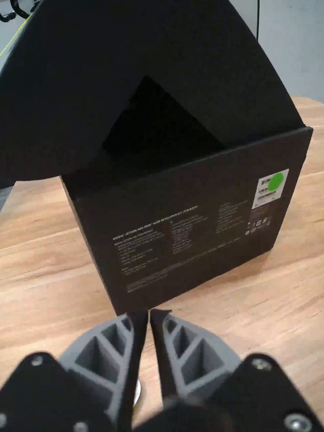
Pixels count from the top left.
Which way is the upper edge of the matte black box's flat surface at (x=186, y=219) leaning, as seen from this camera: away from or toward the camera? Toward
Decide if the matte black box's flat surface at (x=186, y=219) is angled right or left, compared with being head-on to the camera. Right
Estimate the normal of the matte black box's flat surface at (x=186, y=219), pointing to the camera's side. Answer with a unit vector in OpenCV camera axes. (0.47, 0.55, -0.69)
